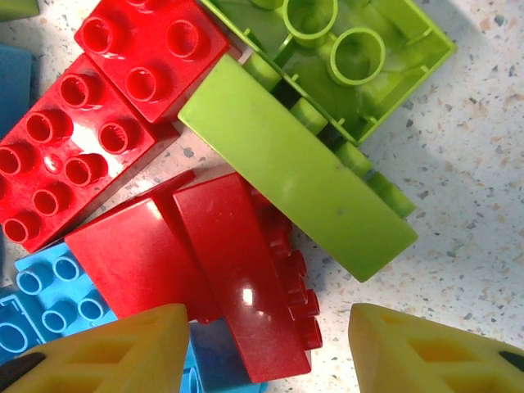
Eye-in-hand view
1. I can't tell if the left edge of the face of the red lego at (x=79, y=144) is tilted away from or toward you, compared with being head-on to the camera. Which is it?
away
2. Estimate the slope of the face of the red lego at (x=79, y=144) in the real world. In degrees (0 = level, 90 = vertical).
1°
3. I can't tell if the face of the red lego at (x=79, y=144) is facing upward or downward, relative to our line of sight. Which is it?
down
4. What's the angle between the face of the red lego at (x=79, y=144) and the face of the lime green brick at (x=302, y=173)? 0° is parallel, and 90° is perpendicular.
0°
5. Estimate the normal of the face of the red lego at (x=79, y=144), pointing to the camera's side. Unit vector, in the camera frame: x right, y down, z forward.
[-0.12, 0.26, -0.96]
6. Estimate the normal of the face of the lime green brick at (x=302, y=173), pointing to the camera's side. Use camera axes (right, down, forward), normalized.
[-0.12, 0.26, -0.96]
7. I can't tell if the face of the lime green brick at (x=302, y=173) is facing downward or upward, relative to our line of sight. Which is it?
down
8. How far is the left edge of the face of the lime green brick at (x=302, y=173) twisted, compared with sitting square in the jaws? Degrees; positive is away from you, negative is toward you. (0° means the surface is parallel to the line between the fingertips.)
6
